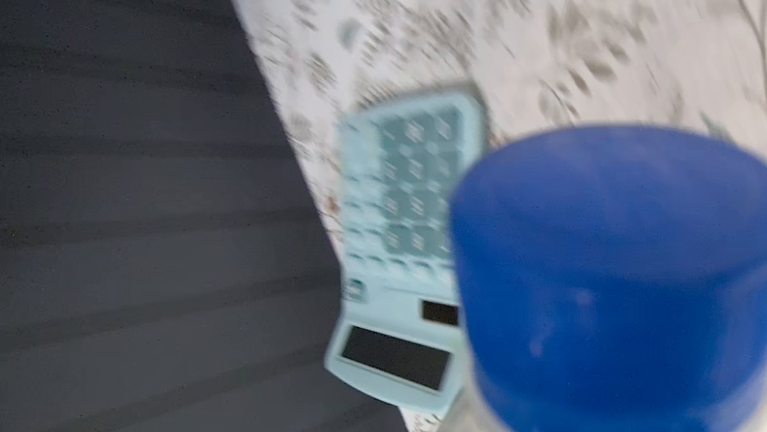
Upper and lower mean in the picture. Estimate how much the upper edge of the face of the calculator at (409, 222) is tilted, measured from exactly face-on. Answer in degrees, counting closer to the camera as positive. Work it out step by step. Normal (right, down, forward): [-0.85, -0.01, -0.53]
Result: -1
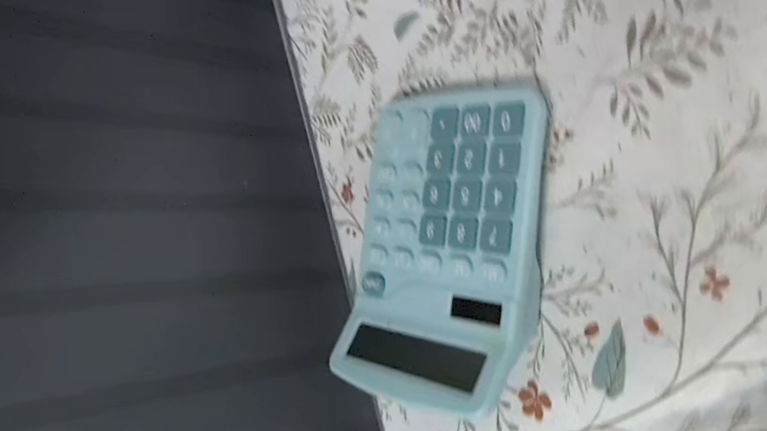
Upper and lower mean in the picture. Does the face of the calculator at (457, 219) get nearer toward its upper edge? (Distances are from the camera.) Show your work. Normal (right, down, forward): [-0.78, -0.12, -0.62]
Result: No
